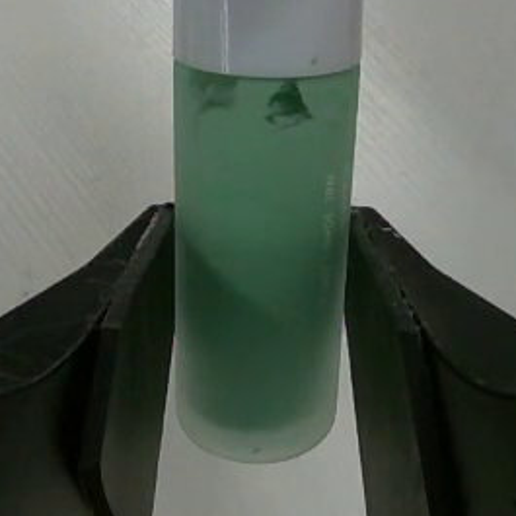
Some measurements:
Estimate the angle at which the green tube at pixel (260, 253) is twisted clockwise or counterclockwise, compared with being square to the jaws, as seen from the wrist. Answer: Clockwise by 5°.
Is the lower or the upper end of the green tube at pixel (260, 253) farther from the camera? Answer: The lower end.
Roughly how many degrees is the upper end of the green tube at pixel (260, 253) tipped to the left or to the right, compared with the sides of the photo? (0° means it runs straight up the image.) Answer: To the right by 4°.
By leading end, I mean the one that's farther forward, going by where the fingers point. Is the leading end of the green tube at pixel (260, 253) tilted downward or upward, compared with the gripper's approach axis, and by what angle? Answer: Upward by 59°.
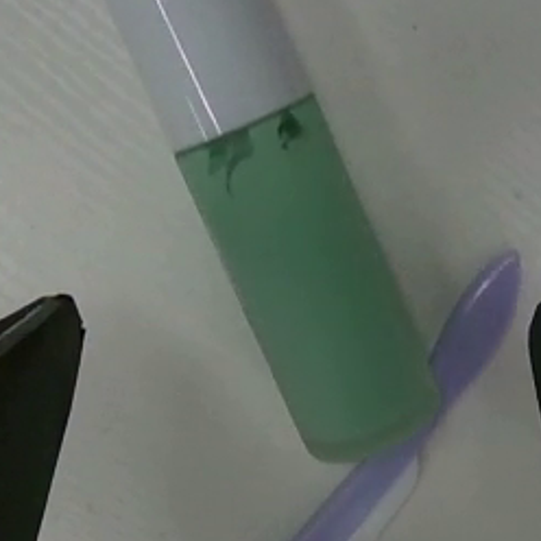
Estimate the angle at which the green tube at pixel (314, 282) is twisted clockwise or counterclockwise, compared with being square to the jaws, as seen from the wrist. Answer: Counterclockwise by 27°.
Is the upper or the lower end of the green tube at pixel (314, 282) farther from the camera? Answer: The lower end.
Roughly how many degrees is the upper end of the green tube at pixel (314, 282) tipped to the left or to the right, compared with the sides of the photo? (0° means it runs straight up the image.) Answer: To the left by 23°.
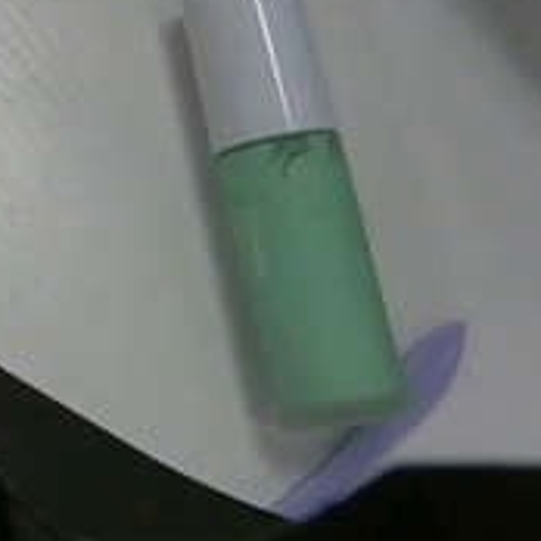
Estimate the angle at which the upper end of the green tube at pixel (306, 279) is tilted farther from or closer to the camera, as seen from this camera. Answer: Farther from the camera by 1°.
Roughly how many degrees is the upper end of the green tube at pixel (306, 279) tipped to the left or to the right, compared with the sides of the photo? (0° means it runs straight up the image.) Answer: To the left by 12°.
